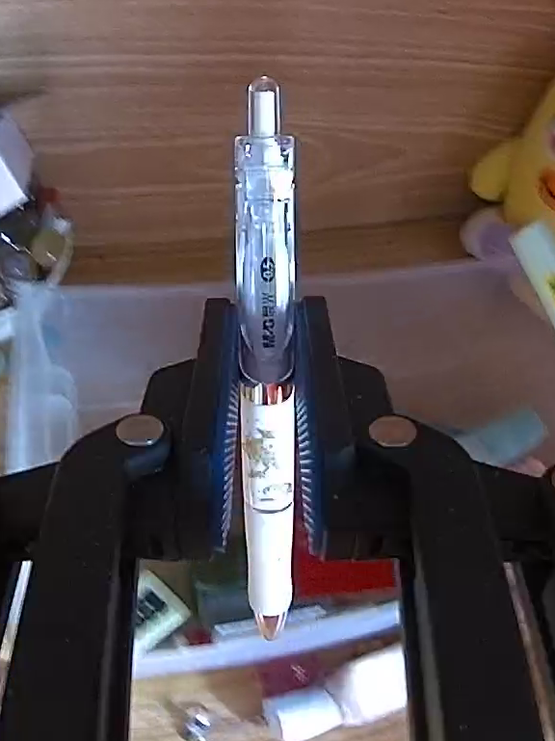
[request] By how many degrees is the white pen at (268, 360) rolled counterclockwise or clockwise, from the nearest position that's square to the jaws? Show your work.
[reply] Ends: upper (267, 77); lower (269, 638)
Axis, lower to upper (right, down, forward): x=0.00, y=-0.93, z=-0.38
Fingers: x=-0.02, y=-0.57, z=0.82
Result: 1° CCW
